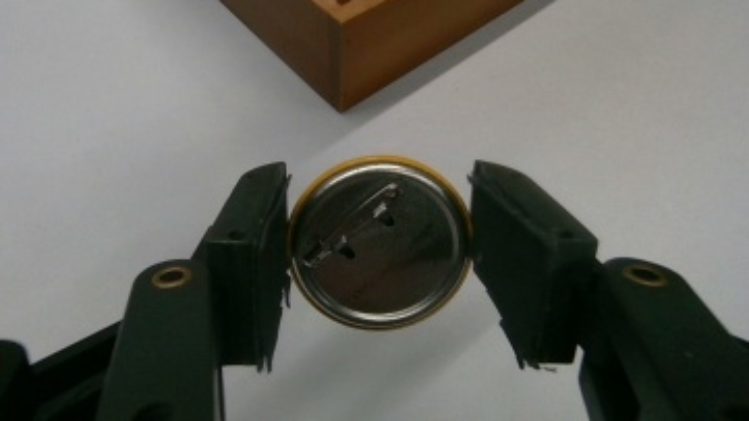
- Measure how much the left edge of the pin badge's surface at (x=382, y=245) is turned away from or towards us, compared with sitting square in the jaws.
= 0°
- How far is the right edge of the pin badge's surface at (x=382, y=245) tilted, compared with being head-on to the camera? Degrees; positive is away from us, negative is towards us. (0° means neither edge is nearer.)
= 6
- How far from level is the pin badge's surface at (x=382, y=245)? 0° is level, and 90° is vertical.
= 36°
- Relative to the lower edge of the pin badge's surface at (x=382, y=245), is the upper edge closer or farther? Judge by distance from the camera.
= closer
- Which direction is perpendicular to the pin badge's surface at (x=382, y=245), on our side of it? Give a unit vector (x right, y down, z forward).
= x=0.09, y=0.14, z=-0.99
